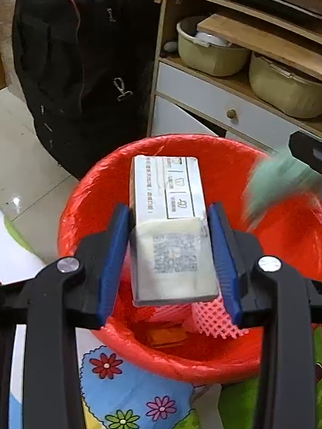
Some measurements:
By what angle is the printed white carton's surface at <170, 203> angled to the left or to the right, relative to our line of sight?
To the right by 6 degrees.
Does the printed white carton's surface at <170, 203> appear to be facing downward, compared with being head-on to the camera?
No.
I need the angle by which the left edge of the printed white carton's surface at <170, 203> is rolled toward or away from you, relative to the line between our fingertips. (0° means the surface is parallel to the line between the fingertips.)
Toward me by 4 degrees.
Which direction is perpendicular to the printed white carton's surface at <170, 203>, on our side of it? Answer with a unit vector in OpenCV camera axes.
x=0.06, y=-0.47, z=-0.88
